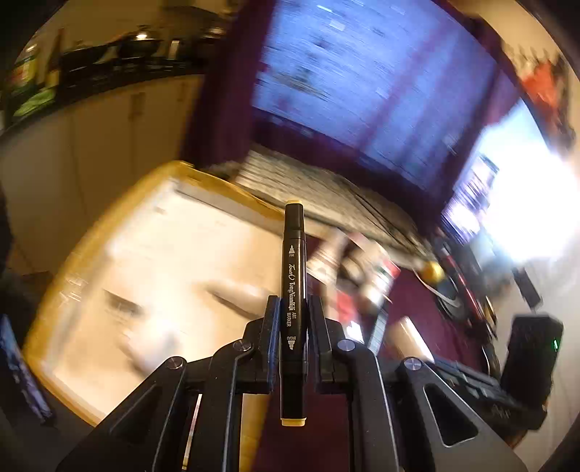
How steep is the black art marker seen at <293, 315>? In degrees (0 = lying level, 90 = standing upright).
8 degrees

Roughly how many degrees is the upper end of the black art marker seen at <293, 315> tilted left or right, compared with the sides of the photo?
1 degree right

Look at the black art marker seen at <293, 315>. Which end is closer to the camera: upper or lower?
The lower end

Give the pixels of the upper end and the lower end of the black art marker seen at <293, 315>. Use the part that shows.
<294, 202> and <292, 426>

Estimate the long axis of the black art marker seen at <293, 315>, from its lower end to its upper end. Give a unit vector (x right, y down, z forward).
[0.02, -0.79, 0.61]

